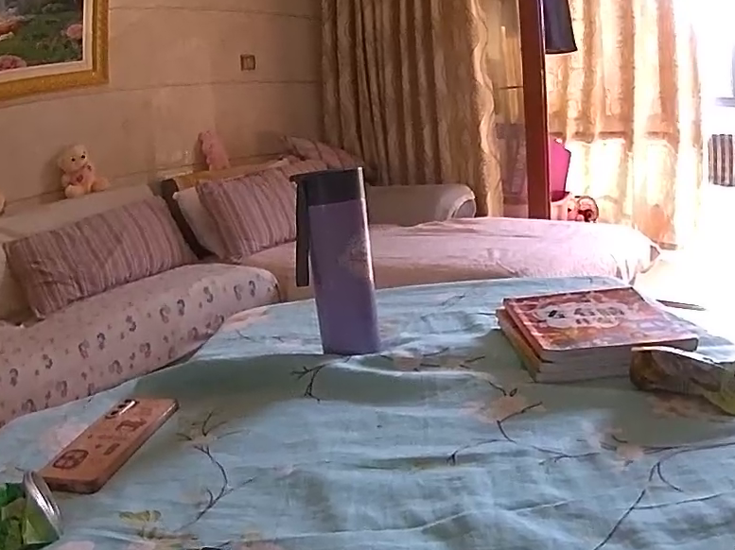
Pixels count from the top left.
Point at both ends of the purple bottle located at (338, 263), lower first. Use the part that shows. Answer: (353, 356) and (326, 169)
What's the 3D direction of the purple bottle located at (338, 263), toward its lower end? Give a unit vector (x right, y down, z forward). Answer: x=0.14, y=0.97, z=0.19
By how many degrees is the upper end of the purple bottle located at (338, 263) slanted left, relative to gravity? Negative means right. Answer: 3
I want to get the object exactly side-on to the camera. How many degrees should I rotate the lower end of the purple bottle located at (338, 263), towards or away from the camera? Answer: Turn it towards the camera by 10°.
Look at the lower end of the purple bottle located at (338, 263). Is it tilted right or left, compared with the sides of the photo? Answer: Right.
